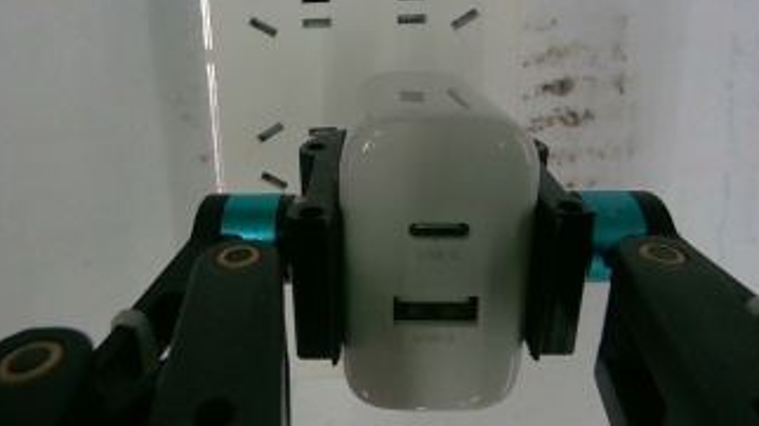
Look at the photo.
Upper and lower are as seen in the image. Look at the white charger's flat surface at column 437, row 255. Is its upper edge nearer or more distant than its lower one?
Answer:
Nearer.
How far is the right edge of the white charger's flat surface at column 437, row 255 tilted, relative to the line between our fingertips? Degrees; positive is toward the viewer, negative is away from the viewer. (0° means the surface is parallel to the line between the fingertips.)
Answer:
1
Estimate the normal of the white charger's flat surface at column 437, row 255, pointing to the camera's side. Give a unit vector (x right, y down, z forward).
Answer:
(0.01, 0.37, -0.93)
